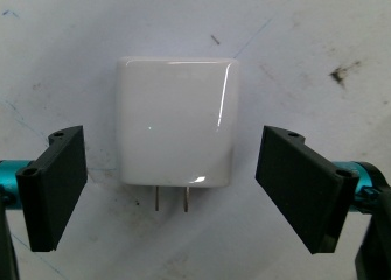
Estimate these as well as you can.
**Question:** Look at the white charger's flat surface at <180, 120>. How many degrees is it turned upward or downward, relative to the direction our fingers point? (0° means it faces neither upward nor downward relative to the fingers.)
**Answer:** 9 deg upward

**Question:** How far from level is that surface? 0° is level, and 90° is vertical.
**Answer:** 1 deg

